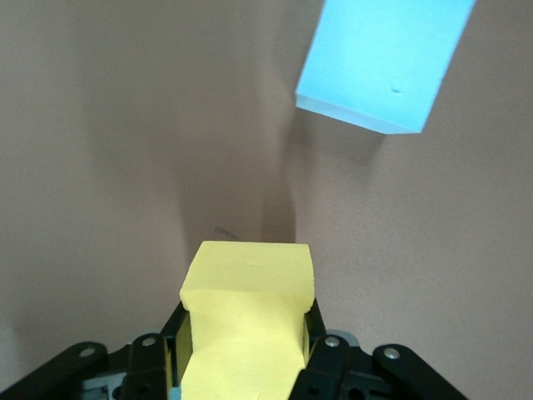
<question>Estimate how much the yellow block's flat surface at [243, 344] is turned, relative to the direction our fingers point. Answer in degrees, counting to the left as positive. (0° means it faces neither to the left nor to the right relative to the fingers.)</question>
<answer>2</answer>
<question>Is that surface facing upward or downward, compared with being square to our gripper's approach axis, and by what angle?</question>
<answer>7° down</answer>
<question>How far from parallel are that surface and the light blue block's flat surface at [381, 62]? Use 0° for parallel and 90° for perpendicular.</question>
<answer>2°</answer>
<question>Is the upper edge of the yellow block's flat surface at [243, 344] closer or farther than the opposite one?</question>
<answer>closer</answer>
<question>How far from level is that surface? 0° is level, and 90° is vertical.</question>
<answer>3°</answer>
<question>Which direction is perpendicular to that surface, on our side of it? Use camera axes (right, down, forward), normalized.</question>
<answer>[-0.05, 0.20, -0.98]</answer>
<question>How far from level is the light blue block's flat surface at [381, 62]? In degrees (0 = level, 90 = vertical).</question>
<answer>1°</answer>
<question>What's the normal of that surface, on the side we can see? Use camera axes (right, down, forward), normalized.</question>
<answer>[-0.08, 0.19, -0.98]</answer>
